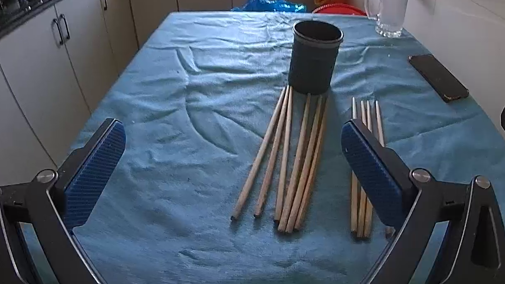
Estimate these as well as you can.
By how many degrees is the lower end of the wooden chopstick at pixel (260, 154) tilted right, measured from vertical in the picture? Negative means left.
-22

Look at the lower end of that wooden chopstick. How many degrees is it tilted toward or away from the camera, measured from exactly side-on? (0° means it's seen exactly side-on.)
42° toward

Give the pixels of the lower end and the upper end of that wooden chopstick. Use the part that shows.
(232, 220) and (285, 86)

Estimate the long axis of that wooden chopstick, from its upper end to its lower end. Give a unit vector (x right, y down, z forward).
[-0.30, 0.70, -0.65]

